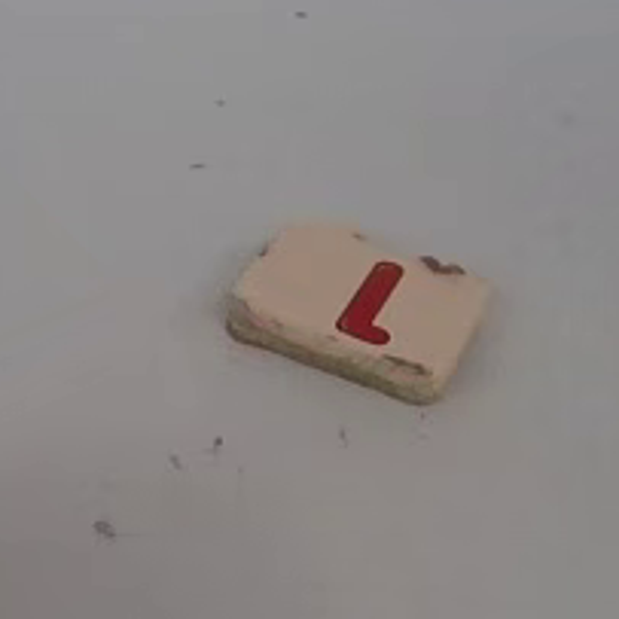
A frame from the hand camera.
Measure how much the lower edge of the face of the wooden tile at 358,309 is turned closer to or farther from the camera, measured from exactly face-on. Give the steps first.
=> Normal (right, down, forward): (0.14, -0.79, -0.60)
Result: 53° closer.
